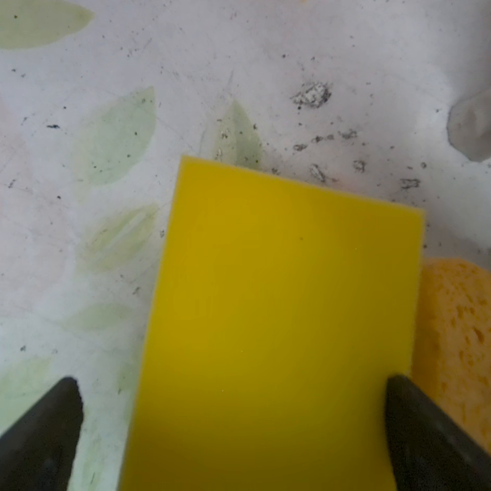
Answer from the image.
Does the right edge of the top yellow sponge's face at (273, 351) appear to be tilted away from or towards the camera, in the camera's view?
Away
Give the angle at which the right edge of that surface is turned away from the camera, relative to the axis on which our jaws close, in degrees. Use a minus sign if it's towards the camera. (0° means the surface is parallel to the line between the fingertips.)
4
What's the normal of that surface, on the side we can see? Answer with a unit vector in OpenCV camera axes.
x=0.11, y=-0.03, z=-0.99
